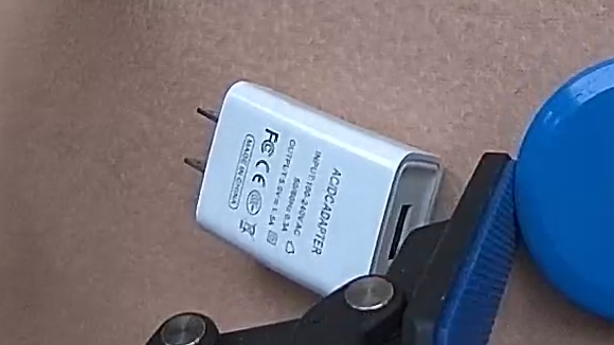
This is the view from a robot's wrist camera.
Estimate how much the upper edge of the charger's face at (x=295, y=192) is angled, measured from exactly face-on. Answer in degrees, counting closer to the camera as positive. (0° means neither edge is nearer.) 2
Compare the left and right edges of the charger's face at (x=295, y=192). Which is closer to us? The right edge
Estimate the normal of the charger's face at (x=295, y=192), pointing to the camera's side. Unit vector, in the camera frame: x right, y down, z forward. (-0.56, 0.00, -0.83)
